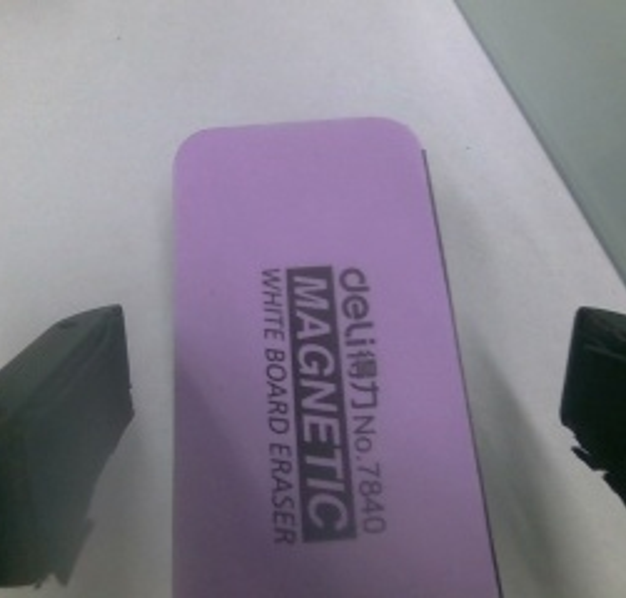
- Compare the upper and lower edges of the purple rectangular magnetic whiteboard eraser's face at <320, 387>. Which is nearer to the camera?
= Lower
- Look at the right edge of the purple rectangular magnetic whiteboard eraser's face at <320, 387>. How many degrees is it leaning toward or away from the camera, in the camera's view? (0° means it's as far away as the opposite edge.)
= 2° away
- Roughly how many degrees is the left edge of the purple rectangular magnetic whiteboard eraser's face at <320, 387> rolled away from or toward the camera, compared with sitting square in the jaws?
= 1° away
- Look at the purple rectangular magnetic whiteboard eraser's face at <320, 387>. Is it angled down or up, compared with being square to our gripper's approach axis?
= Up
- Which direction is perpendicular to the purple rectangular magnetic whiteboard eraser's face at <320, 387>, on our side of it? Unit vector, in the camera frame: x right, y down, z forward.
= x=0.01, y=-0.34, z=-0.94
